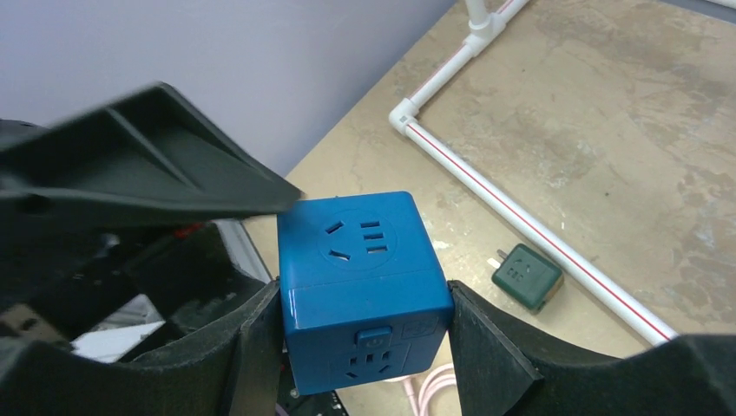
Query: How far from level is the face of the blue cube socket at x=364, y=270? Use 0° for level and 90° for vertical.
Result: 35°.
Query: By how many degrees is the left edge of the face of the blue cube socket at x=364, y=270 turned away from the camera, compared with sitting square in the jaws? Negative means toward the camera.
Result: -2
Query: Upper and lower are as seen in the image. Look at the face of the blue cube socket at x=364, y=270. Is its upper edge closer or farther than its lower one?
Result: Farther.
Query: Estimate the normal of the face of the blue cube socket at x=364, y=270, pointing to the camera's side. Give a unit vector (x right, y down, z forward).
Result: (0.03, -0.70, -0.72)
